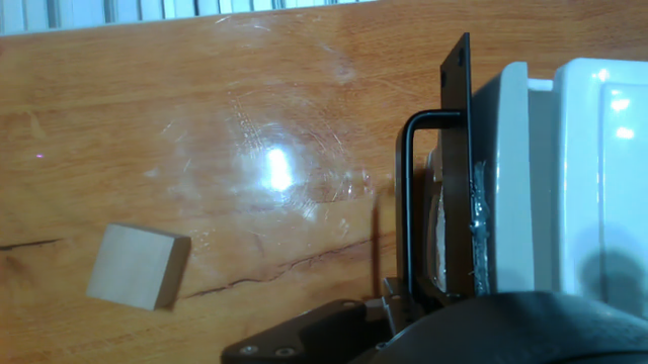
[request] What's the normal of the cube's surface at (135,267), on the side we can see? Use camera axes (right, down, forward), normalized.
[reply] (0.03, -0.09, -1.00)
